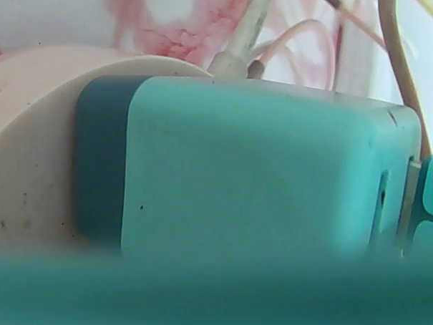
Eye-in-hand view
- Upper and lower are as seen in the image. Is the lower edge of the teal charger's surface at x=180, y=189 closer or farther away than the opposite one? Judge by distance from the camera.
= Farther away
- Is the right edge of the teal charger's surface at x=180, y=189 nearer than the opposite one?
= Yes
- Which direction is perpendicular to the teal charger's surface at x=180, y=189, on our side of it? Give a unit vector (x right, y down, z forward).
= [-0.48, 0.18, -0.86]
